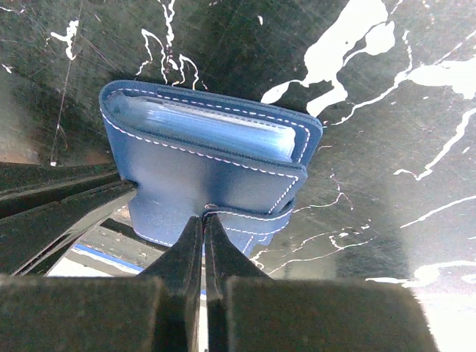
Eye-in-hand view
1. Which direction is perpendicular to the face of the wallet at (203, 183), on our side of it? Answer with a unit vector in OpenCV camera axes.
x=-0.24, y=0.79, z=-0.57
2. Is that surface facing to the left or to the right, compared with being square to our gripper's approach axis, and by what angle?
17° left
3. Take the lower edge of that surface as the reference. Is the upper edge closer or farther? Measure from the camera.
closer
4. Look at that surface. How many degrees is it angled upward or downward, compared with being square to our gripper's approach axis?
6° down
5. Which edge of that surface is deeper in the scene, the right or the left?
left
